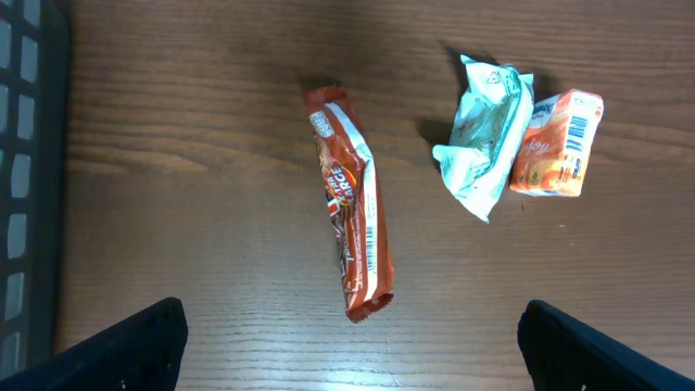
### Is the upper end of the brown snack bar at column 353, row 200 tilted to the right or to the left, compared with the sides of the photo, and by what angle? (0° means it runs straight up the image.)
Left by 12°.

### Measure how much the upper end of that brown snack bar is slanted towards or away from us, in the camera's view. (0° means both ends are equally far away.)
Away by 2°.

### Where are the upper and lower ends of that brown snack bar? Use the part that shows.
column 330, row 85 and column 377, row 316

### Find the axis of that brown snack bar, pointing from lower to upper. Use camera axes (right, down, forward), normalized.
x=-0.20, y=-0.98, z=0.05

